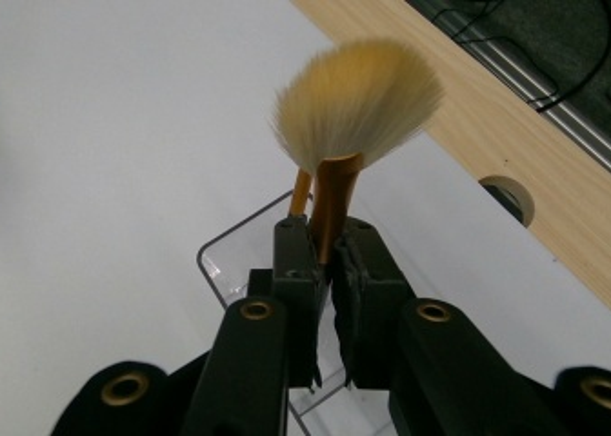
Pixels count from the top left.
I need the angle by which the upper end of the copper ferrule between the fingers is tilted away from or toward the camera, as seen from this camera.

38 degrees toward the camera.

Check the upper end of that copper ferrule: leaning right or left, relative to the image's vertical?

Right.

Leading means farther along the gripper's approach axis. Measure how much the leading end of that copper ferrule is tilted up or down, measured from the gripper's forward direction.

68 degrees down.

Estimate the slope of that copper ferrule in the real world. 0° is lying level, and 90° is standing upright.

59 degrees.

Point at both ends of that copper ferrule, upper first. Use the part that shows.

(340, 149) and (320, 263)

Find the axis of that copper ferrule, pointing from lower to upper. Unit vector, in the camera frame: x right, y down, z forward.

[0.10, -0.76, -0.64]

